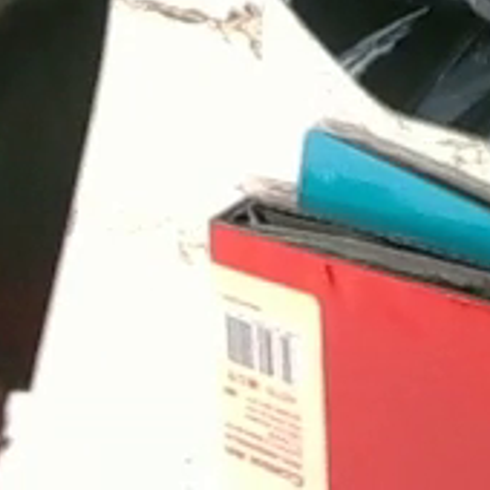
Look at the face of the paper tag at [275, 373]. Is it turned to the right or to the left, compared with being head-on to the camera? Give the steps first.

Normal (right, down, forward): x=-0.64, y=0.38, z=-0.67
Result: Left

